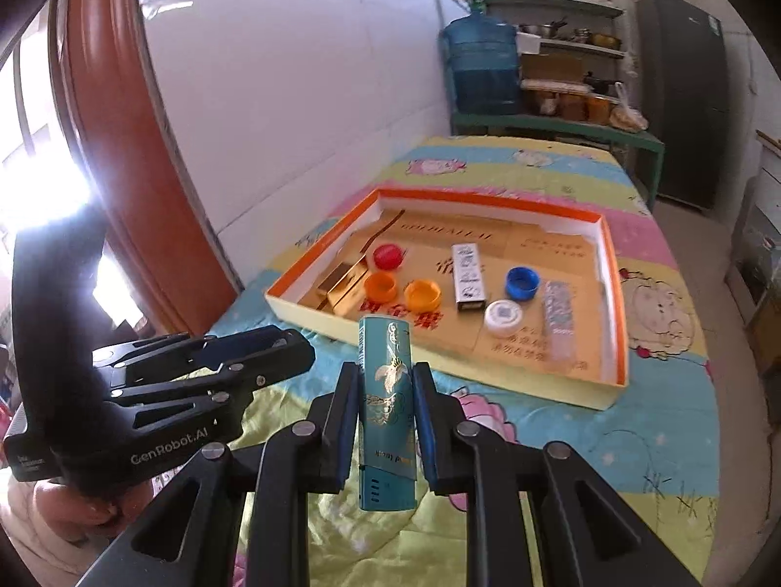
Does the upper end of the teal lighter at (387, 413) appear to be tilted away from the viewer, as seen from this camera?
yes
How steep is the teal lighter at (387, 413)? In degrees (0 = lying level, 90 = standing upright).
16°
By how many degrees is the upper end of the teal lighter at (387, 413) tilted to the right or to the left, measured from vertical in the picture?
1° left
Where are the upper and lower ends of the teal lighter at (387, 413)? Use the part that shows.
(385, 314) and (389, 511)
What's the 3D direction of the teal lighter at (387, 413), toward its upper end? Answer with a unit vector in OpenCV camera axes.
(-0.03, -0.85, 0.53)
